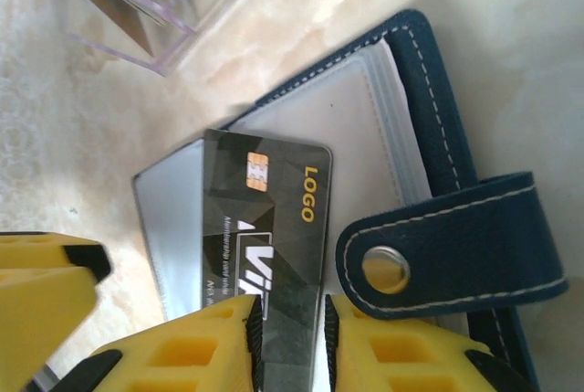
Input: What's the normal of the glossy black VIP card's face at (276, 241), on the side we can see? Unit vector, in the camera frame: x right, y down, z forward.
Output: (-0.49, 0.13, -0.86)
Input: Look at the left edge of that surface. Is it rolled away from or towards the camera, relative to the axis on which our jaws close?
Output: away from the camera
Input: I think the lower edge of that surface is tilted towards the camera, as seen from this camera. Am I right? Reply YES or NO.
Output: NO
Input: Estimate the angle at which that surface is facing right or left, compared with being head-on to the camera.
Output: 33° left
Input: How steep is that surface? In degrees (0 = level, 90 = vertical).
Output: 12°
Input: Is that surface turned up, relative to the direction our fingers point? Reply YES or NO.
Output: YES
